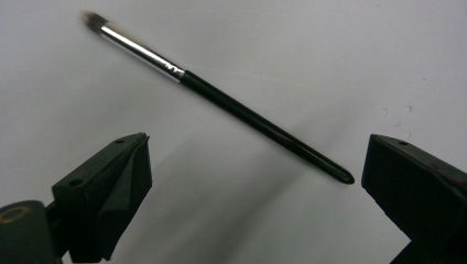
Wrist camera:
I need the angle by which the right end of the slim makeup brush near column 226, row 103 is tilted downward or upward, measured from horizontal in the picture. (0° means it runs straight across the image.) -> Down by 32 degrees
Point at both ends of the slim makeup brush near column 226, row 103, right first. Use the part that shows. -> column 354, row 181 and column 84, row 16
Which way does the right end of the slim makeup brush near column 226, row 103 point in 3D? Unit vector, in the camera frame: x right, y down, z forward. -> [0.85, 0.51, 0.11]
